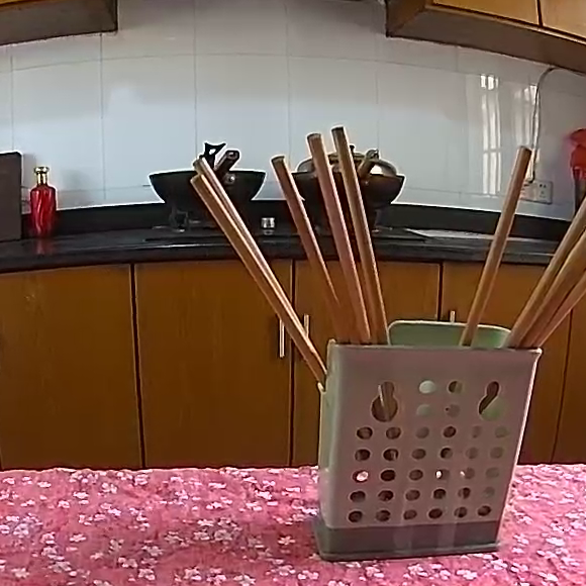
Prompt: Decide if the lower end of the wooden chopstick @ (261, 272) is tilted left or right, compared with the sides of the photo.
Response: Right.

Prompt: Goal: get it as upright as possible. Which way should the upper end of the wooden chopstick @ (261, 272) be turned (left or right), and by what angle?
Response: Turn it 30 deg right.

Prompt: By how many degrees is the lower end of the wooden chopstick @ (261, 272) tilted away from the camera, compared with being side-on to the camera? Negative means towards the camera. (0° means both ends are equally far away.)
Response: 23

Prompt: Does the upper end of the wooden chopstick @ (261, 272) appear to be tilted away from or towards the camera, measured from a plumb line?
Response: Towards the camera.

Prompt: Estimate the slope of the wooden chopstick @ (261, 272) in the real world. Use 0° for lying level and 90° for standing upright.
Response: 56 deg.

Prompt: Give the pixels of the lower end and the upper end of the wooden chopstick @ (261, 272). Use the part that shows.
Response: (326, 382) and (193, 164)

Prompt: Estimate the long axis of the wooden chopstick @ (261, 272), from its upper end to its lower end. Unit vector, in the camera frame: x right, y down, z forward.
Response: (0.45, 0.79, 0.42)

